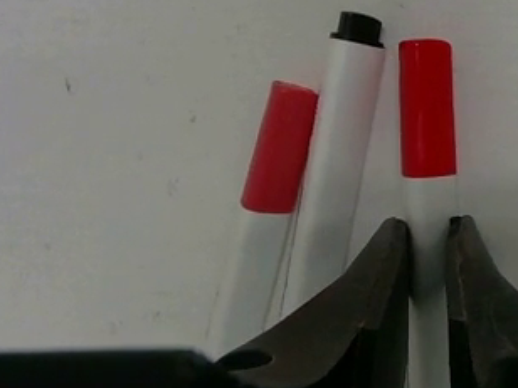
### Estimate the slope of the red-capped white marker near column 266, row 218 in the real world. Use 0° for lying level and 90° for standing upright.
2 degrees

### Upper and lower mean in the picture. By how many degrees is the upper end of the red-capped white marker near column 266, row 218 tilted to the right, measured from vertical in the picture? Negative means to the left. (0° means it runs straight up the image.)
14

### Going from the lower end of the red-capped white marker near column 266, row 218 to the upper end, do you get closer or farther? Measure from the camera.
Closer

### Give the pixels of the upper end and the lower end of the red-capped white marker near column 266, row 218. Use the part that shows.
column 299, row 85 and column 231, row 359

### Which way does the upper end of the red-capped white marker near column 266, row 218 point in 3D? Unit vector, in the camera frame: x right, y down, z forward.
(0.22, -0.94, -0.27)

